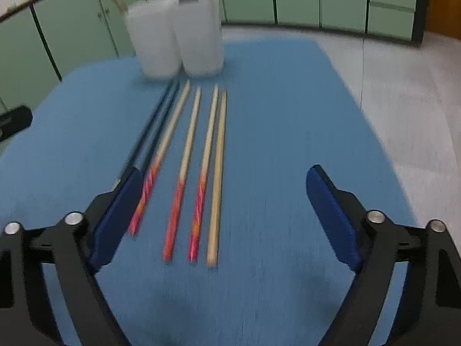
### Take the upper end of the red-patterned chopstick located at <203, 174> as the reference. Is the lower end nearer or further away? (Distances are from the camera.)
nearer

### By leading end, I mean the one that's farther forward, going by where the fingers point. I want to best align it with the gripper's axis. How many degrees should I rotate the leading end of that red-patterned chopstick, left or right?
turn it left by 4°

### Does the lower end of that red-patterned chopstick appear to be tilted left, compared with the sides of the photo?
yep

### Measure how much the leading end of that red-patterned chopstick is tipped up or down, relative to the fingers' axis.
up by 22°

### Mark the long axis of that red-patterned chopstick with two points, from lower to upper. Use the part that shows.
<191, 262> and <217, 85>

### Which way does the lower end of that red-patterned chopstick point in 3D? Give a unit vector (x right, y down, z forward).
(-0.04, 0.80, -0.60)

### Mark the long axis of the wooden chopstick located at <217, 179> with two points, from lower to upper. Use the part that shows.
<211, 267> and <224, 90>

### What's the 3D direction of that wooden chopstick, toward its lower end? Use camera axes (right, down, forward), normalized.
(-0.02, 0.80, -0.61)

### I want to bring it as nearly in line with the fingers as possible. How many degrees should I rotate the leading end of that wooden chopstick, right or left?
turn it left by 3°

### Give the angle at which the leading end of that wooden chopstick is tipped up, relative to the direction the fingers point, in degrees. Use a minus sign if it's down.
21

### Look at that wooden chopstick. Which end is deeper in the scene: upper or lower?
upper

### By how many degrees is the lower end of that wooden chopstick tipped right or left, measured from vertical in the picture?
left by 4°

